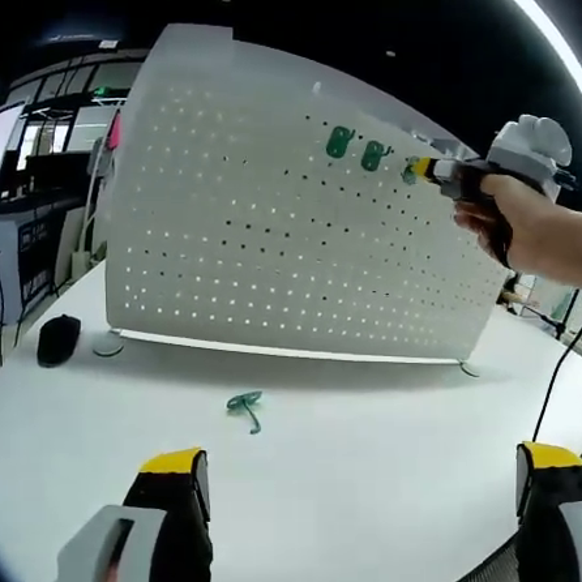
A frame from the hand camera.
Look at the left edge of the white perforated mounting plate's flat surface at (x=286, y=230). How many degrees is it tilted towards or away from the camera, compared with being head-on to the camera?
9° towards
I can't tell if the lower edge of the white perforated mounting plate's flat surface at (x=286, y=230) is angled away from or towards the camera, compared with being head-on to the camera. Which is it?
Away
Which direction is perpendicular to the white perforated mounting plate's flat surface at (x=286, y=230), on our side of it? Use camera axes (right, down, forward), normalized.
[0.18, 0.36, -0.91]
